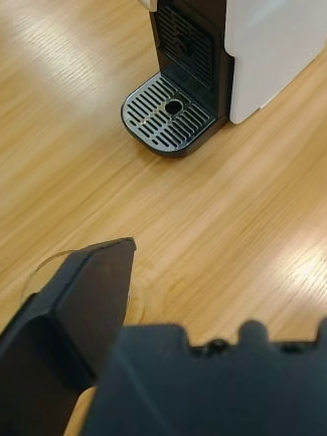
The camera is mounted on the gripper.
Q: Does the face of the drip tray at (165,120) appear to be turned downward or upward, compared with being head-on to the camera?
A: up
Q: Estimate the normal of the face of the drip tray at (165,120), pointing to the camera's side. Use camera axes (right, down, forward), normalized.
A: x=-0.11, y=-0.32, z=-0.94
